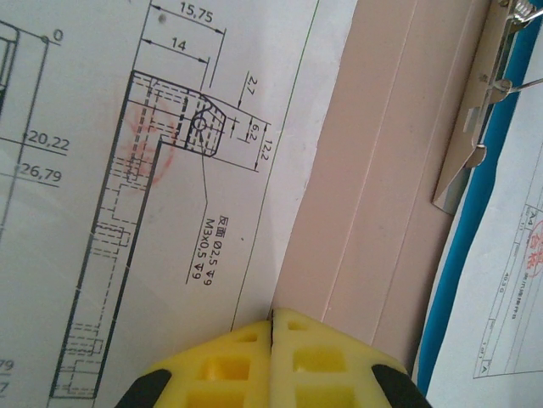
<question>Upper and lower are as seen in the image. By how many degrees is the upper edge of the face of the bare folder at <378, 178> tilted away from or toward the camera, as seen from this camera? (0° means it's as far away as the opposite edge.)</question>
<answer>8° toward the camera</answer>
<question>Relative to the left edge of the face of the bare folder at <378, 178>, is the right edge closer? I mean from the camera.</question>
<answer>No</answer>
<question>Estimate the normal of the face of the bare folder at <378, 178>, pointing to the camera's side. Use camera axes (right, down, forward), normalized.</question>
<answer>x=0.44, y=0.16, z=-0.88</answer>
